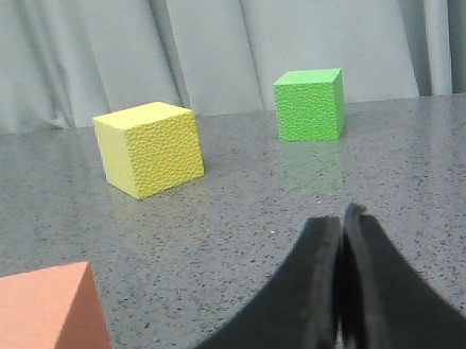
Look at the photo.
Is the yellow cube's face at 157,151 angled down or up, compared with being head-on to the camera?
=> Down.
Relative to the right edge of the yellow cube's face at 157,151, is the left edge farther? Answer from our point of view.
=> No.
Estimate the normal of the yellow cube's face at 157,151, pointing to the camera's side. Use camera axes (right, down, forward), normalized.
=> (0.55, 0.22, -0.80)
